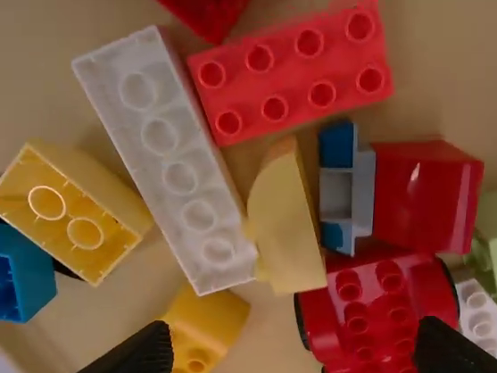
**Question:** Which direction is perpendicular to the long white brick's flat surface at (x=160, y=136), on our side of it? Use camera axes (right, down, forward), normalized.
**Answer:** x=-0.17, y=0.33, z=-0.93

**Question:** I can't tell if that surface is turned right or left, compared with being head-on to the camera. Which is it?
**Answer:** Left

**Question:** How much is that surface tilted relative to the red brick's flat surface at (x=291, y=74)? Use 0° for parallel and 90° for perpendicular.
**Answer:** 3°

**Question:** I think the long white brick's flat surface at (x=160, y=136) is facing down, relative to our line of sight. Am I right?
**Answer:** Yes

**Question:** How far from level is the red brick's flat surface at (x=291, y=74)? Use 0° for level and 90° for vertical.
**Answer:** 2°

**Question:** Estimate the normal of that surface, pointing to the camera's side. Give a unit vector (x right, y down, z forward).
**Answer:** x=-0.16, y=0.28, z=-0.95

